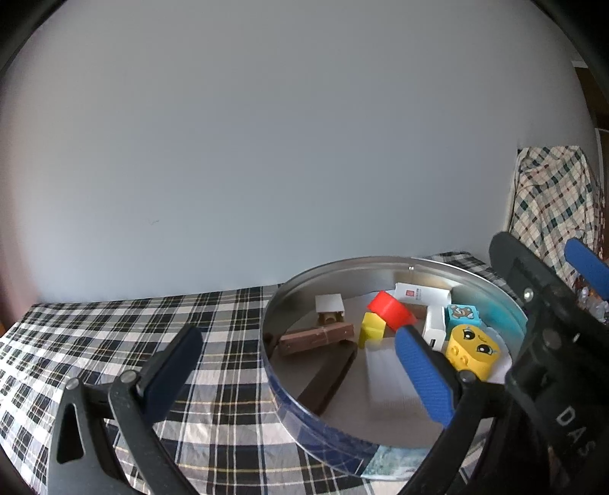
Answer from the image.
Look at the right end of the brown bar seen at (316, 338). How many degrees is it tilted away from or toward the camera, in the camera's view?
away from the camera by 11°
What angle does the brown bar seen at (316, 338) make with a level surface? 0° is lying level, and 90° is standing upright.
2°
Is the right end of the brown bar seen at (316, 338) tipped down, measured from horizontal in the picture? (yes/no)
no
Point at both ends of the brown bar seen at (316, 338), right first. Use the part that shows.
(354, 328) and (277, 347)
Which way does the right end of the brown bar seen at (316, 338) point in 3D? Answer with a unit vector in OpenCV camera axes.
x=0.96, y=-0.16, z=0.22
